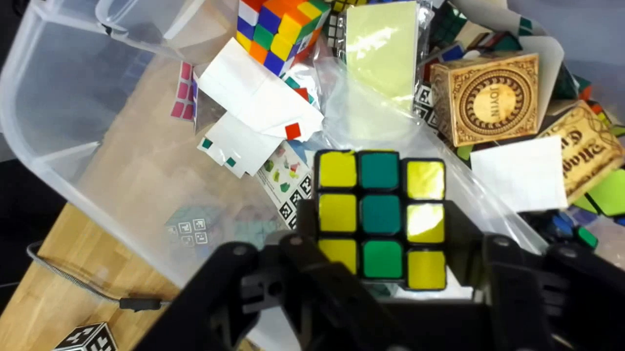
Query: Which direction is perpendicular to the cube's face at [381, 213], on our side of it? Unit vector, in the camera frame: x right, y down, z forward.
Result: [0.02, -0.13, -0.99]
